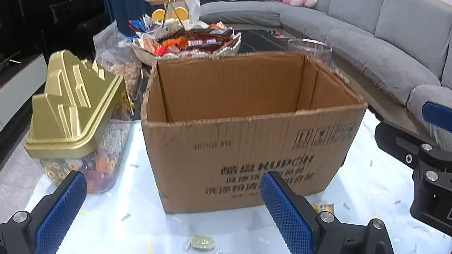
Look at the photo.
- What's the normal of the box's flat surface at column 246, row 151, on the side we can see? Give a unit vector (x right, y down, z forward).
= x=0.16, y=0.63, z=-0.76
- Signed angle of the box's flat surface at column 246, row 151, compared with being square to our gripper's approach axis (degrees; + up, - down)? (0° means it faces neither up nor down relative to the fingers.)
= -20
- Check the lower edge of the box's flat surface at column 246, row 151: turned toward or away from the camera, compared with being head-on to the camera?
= away
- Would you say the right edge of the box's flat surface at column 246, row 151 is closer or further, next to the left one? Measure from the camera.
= further
